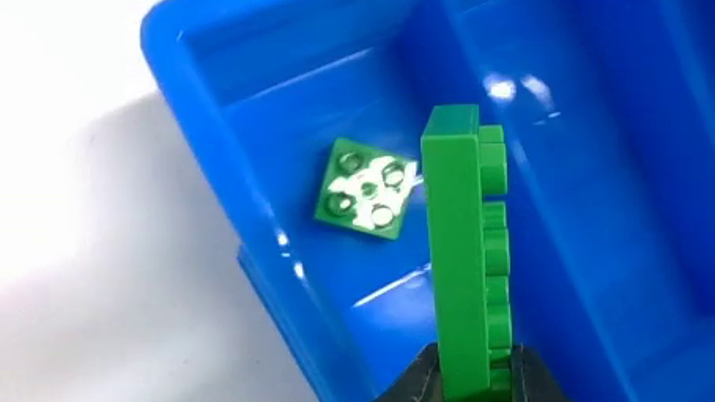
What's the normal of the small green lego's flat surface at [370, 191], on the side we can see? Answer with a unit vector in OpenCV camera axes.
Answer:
(0.11, -0.07, -0.99)
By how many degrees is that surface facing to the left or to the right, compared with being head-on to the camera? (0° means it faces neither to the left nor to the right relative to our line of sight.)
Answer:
8° right
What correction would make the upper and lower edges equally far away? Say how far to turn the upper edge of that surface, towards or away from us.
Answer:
Turn it 5° towards us
